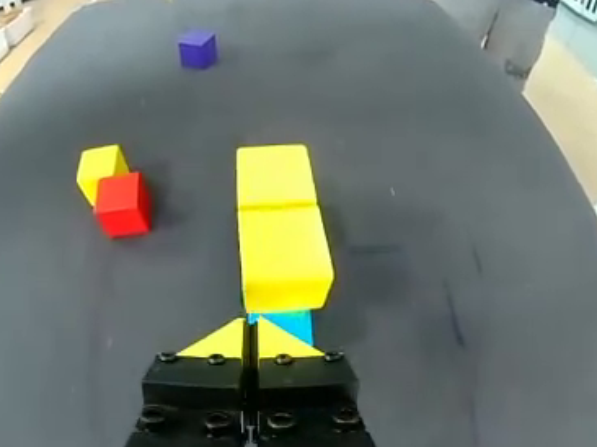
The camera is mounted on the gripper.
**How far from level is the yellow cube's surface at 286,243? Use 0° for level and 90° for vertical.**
2 deg

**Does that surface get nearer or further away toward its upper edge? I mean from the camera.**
further away

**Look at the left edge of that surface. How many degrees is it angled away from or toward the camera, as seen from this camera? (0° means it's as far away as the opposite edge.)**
toward the camera by 3 deg

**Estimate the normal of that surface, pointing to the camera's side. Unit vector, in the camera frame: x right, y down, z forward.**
[0.07, -0.52, -0.85]

